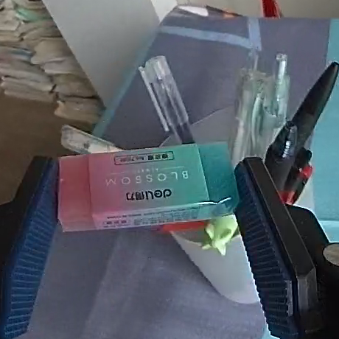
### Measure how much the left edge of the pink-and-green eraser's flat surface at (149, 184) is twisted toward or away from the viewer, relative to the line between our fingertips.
Away by 3°.

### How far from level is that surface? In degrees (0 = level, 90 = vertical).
18°.

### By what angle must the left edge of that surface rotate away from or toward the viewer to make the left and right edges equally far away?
Turn it toward the viewer by 3°.

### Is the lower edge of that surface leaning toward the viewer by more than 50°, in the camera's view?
No.

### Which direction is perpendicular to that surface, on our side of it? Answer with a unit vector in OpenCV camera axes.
(-0.01, -0.51, -0.86)

